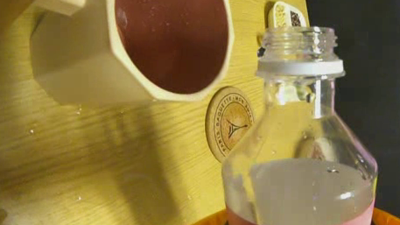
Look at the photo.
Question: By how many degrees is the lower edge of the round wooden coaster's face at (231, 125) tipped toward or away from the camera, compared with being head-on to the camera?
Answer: 9 degrees toward the camera

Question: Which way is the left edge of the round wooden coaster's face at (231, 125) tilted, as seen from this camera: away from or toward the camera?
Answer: toward the camera

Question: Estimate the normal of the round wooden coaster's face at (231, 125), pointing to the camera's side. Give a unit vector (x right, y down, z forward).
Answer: [0.66, -0.13, -0.74]

